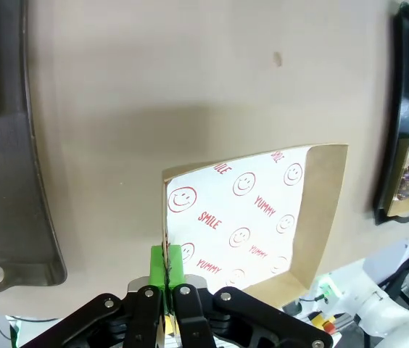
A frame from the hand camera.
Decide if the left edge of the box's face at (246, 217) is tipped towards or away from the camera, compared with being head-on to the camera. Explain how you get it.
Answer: Normal (right, down, forward): x=0.45, y=0.33, z=-0.83
Result: Towards.
